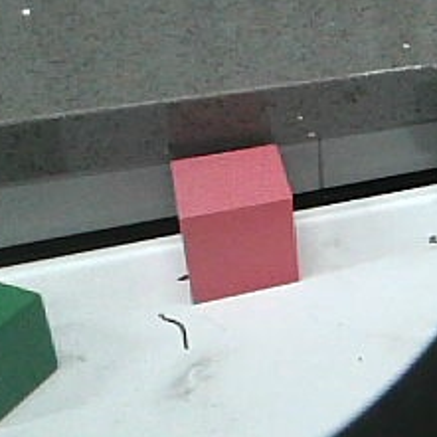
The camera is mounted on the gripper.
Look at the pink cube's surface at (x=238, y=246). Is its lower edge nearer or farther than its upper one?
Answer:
Farther.
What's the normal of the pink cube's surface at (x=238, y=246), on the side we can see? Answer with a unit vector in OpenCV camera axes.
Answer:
(0.11, 0.58, -0.81)
